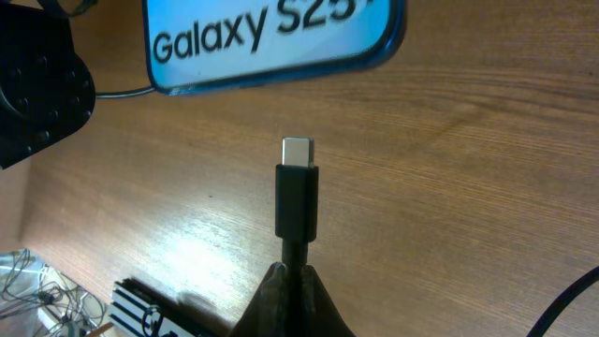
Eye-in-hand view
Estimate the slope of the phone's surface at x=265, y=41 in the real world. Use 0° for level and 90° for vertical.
11°.
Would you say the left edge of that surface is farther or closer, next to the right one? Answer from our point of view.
Farther.
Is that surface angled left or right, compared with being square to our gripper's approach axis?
Left.
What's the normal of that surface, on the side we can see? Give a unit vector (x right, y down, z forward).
(-0.47, 0.13, -0.87)
